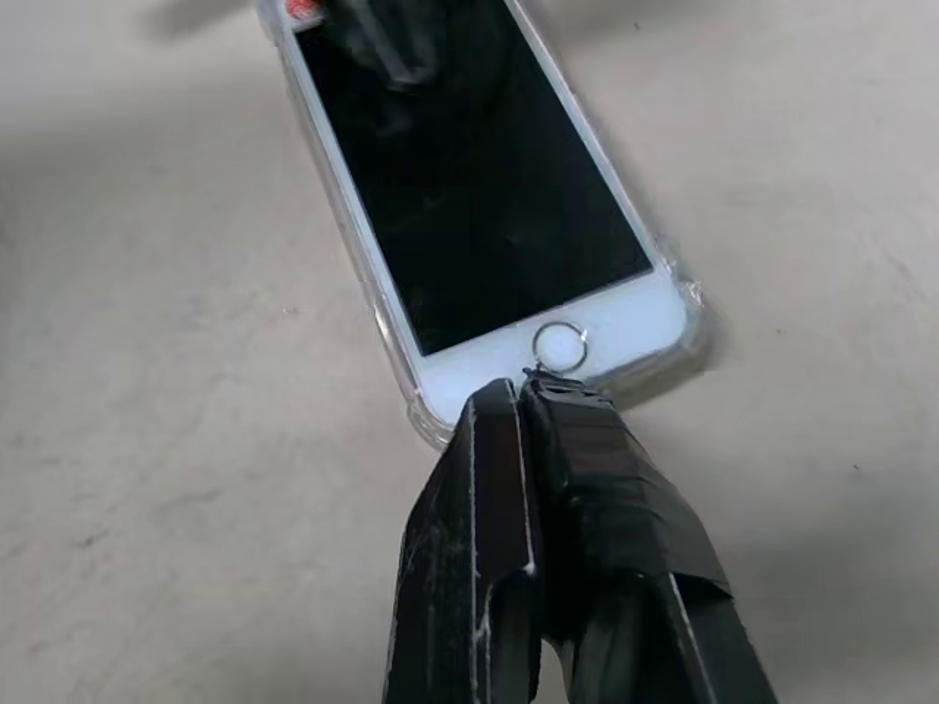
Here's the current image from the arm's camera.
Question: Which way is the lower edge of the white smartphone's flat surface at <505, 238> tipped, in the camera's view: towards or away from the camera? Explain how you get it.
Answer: Normal (right, down, forward): [-0.05, -0.29, -0.96]
Result: towards

